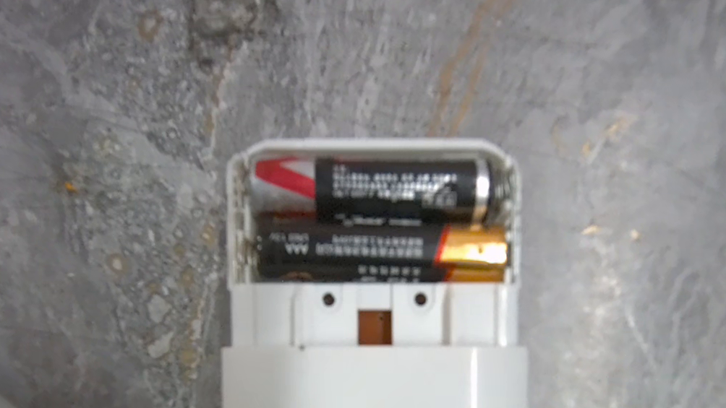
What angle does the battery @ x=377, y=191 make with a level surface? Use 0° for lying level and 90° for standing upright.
4°.

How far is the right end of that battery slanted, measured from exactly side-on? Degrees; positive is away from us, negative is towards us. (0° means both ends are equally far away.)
1

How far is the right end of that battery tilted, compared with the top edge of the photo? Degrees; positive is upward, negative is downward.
-3

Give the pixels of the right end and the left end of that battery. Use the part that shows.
x=503, y=198 and x=249, y=183

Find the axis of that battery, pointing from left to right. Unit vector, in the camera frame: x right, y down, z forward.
[1.00, 0.05, -0.01]

